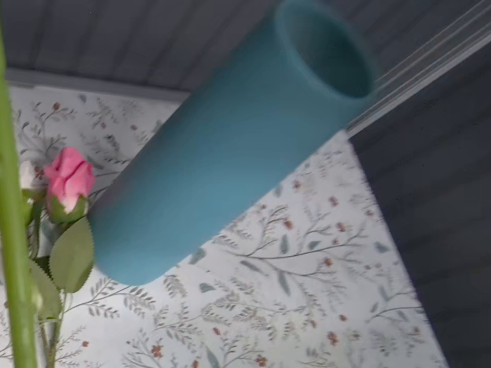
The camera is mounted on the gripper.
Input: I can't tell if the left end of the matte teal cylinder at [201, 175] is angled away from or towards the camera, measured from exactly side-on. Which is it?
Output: away
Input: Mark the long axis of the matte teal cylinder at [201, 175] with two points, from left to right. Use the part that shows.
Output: [101, 269] and [352, 32]
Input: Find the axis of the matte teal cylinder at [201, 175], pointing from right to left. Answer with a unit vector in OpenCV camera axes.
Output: x=-0.69, y=0.55, z=0.47
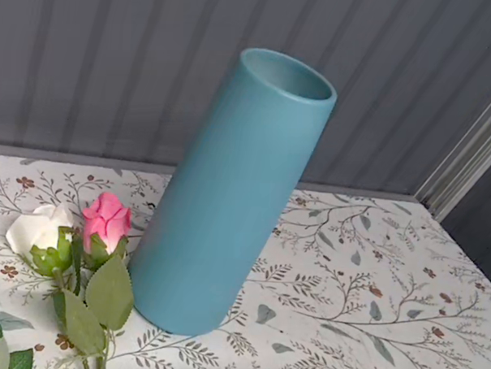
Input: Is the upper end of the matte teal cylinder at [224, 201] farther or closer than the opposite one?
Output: closer
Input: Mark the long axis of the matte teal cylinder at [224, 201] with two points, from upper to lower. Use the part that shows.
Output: [293, 58] and [162, 328]
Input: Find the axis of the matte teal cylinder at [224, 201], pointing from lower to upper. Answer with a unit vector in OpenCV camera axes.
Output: x=0.41, y=-0.81, z=-0.41
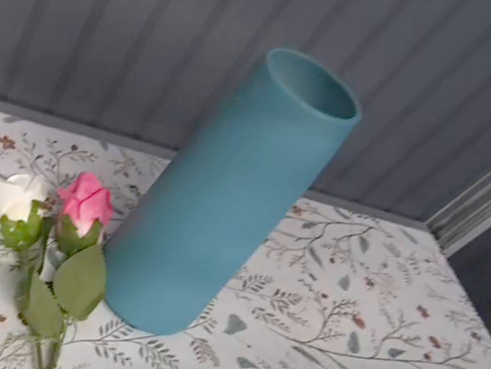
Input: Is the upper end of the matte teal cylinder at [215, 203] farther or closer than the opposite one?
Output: closer
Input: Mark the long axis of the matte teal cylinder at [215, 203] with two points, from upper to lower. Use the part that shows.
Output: [332, 74] and [116, 314]
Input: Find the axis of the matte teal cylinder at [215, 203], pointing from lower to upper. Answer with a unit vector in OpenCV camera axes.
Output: x=0.61, y=-0.67, z=-0.41
